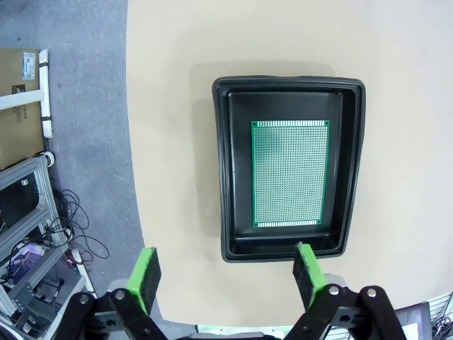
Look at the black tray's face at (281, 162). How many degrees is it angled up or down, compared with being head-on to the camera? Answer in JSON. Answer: {"direction": "down", "degrees": 18}
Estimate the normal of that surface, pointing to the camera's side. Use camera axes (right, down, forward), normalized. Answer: (-0.04, 0.34, -0.94)
